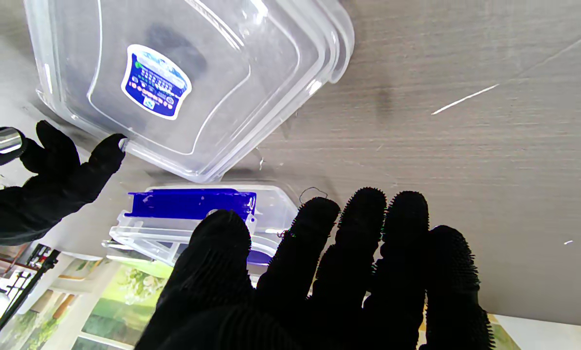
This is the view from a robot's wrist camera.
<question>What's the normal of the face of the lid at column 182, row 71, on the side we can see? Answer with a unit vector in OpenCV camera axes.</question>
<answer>(-0.21, 0.82, -0.53)</answer>
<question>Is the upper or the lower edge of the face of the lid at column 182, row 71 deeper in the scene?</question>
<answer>lower</answer>
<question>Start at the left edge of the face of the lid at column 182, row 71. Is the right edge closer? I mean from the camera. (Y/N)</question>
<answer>Y</answer>
